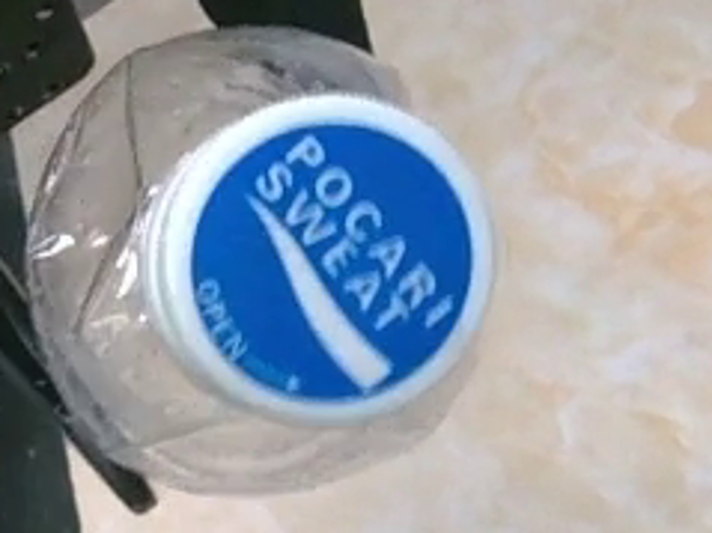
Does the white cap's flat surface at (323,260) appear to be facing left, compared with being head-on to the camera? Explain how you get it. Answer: Normal (right, down, forward): [0.22, 0.03, -0.98]
Result: no
